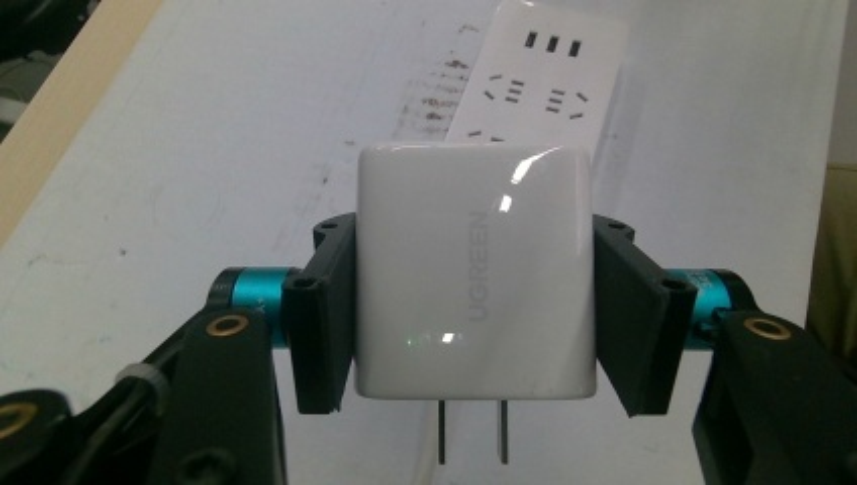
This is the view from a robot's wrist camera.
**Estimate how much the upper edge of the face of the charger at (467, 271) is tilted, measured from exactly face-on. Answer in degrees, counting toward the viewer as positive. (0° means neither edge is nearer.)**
-2

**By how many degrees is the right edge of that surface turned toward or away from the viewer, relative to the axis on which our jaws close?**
toward the viewer by 3 degrees

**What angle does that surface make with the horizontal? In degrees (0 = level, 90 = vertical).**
13 degrees

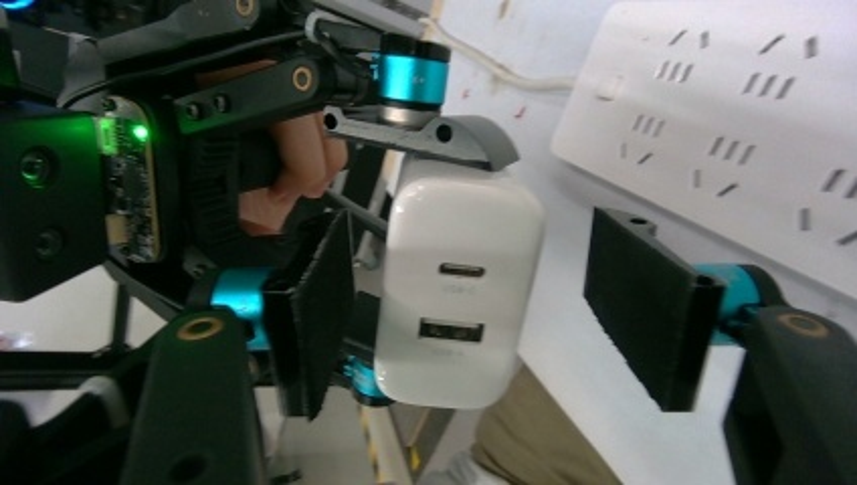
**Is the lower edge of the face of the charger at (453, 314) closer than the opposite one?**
no

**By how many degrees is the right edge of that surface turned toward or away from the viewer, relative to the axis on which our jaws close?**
toward the viewer by 8 degrees

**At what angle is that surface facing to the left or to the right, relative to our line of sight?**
to the left by 5 degrees

